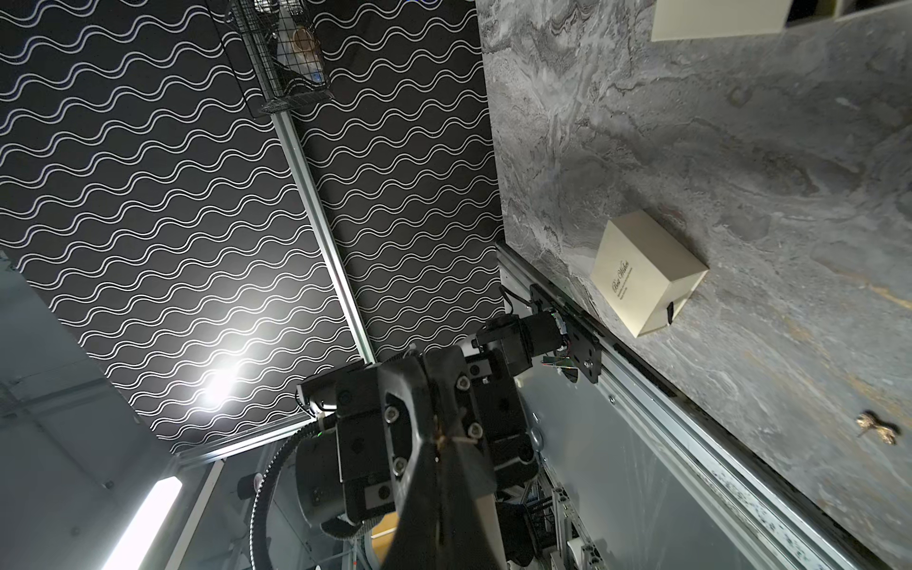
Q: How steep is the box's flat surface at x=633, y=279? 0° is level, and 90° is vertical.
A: 1°.
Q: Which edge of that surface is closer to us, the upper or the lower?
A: Upper.
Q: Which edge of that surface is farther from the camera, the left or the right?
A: Left.
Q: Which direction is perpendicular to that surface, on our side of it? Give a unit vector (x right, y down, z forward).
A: [-0.95, 0.27, -0.15]
